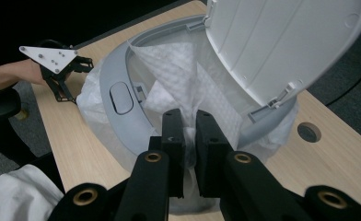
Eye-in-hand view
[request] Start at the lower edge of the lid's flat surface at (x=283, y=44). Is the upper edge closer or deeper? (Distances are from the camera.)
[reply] Closer.
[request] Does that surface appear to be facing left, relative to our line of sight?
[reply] Yes.
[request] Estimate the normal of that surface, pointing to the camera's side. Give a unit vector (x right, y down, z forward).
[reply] [-0.91, 0.27, -0.33]
